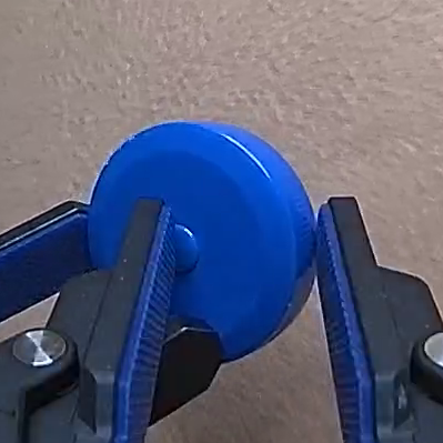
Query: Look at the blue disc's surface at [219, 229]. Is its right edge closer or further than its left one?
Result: Closer
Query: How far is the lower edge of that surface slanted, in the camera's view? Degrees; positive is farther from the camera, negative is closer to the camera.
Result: 3
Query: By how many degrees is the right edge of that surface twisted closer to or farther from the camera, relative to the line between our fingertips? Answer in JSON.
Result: {"direction": "closer", "degrees": 27}
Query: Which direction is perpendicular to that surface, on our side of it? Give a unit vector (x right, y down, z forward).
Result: [-0.48, 0.04, -0.88]
